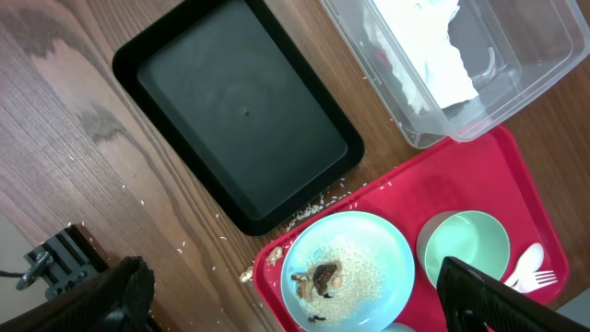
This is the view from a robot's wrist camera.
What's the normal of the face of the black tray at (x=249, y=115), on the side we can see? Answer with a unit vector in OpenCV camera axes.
(0.08, 0.09, -0.99)

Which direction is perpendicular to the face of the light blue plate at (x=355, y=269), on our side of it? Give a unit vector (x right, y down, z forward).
(0.10, 0.09, -0.99)

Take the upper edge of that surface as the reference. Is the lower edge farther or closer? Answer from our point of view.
Farther.

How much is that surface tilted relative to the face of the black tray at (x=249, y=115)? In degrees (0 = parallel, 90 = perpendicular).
1°.

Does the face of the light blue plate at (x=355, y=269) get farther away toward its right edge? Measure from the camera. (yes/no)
Yes.

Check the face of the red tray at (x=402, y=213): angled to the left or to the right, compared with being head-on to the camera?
Right.

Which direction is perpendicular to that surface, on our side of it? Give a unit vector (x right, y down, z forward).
(0.10, 0.06, -0.99)

